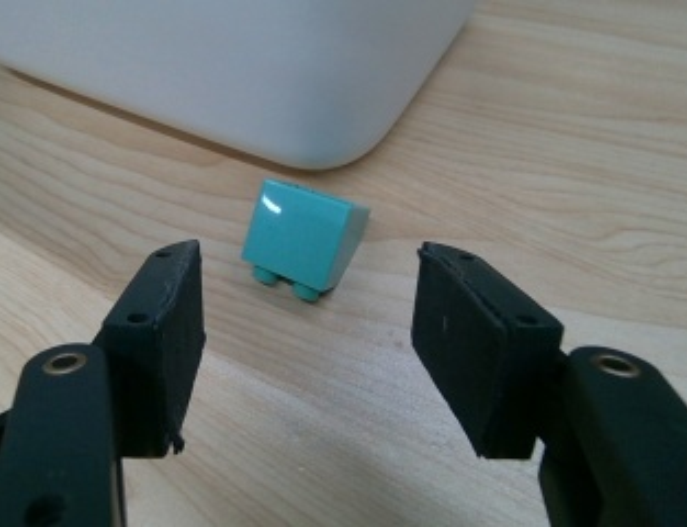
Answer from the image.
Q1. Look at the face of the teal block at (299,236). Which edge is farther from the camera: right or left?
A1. Left.

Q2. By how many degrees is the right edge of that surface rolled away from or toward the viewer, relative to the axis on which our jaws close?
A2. 24° toward.

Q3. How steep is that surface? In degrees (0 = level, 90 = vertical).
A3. 41°.

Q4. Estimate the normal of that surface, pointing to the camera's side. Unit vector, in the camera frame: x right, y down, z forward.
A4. (-0.25, 0.06, -0.97)

